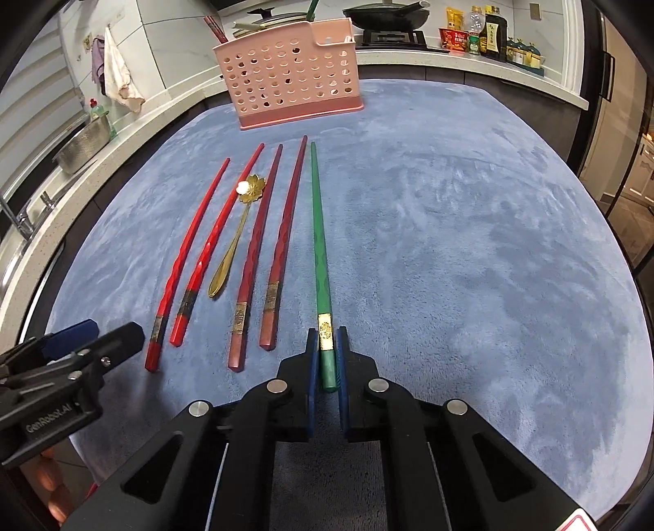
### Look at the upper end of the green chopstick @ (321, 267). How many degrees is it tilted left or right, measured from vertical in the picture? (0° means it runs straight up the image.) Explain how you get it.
Ends: upper (313, 142); lower (330, 392)
Result: 4 degrees left.

